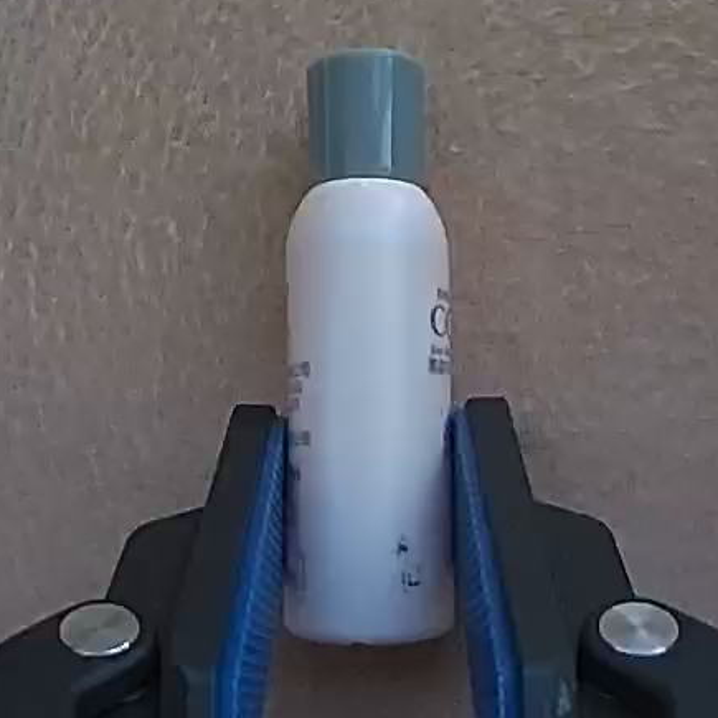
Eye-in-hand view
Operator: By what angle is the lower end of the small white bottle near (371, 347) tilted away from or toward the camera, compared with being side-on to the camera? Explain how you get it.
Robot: Ends: lower (376, 643); upper (365, 50)
Axis, upper to lower (right, down, forward): [0.02, 0.99, -0.11]
Result: 7 degrees toward
